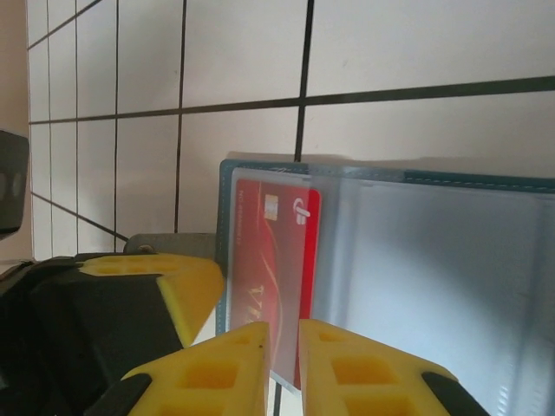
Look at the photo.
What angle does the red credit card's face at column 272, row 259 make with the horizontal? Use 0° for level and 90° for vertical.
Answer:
2°
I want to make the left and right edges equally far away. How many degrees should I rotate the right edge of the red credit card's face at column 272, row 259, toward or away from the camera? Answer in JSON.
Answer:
{"turn": "away", "degrees": 46}
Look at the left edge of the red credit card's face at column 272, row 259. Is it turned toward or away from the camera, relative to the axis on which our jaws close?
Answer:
Away
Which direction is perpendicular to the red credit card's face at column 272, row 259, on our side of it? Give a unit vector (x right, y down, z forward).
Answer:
x=-0.70, y=0.06, z=-0.71
